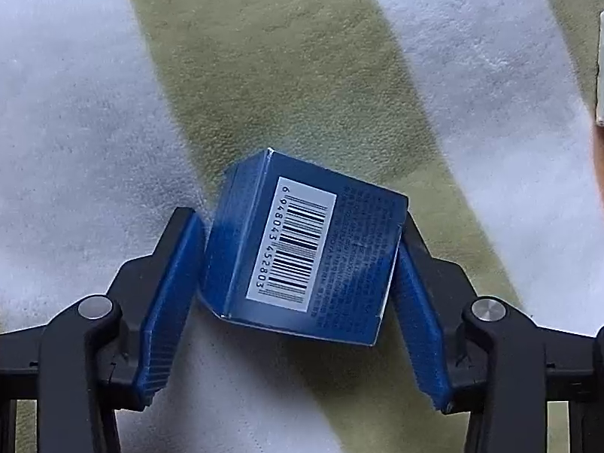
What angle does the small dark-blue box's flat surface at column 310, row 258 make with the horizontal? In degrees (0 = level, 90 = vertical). 17 degrees
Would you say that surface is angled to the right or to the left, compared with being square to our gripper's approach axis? to the right
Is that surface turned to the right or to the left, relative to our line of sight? to the right
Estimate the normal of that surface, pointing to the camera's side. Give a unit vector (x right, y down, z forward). x=0.30, y=0.01, z=-0.95
